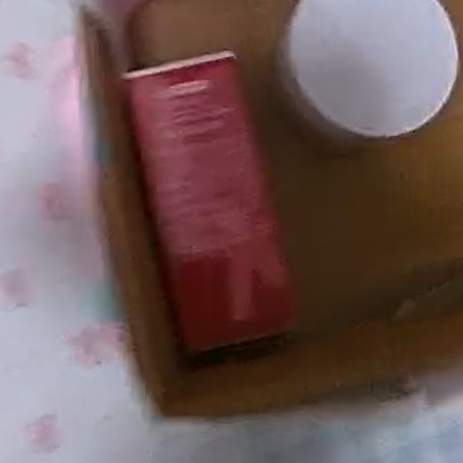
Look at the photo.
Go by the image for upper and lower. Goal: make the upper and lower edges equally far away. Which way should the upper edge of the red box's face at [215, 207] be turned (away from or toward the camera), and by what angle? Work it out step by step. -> Normal (right, down, forward): [0.17, -0.06, -0.98]
Result: turn it 5 deg toward the camera
